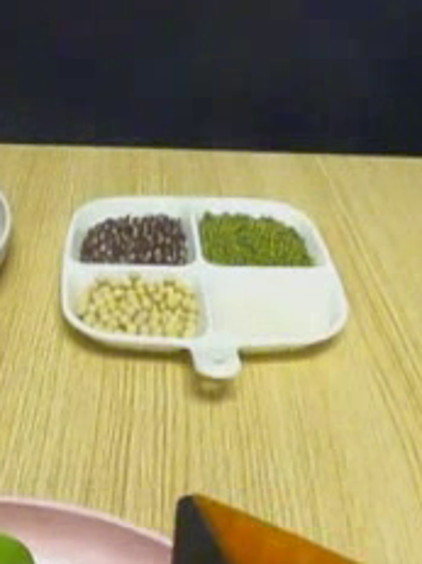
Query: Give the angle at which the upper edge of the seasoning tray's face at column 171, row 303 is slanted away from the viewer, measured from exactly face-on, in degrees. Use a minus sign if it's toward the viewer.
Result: 52
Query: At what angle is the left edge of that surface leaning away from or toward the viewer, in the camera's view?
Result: toward by 5 deg
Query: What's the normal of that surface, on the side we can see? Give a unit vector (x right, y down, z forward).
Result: [0.08, -0.81, -0.58]
